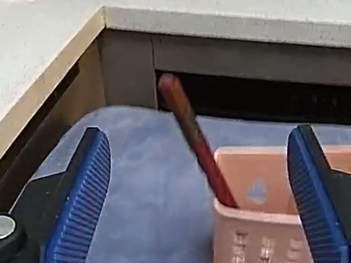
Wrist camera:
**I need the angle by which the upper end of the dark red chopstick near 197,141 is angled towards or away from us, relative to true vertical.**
Away by 1 deg.

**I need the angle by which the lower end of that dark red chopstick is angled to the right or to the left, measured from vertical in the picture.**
Right by 26 deg.

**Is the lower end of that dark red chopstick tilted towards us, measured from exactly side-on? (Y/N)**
N

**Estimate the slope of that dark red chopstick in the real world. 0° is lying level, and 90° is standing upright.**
70 deg.

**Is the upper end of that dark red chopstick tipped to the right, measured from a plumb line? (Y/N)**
N

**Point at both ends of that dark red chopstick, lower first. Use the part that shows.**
231,209 and 164,73

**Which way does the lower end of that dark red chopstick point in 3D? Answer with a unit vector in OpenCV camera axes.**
[0.37, 0.73, 0.57]

